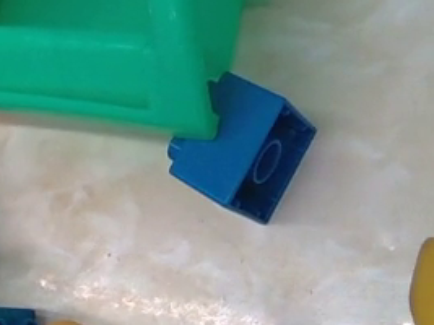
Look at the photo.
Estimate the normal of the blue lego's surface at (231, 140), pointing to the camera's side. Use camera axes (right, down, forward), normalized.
x=-0.34, y=-0.21, z=-0.92
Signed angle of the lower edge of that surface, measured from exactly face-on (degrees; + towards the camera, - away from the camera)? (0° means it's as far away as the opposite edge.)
14
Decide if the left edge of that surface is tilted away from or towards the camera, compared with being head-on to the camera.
Away.
